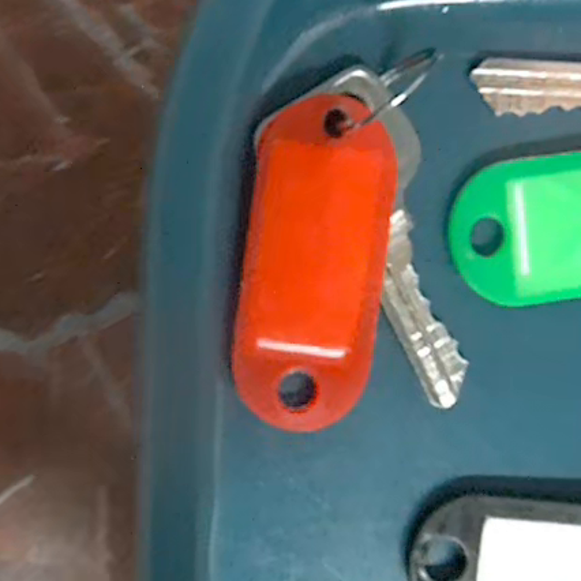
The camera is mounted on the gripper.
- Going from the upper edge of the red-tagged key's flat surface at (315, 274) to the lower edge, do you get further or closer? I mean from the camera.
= Further
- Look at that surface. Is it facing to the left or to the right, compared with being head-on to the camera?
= Right
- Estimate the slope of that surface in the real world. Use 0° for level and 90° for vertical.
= 5°
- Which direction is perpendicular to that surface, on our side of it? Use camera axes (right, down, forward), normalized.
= (0.18, 0.16, -0.97)
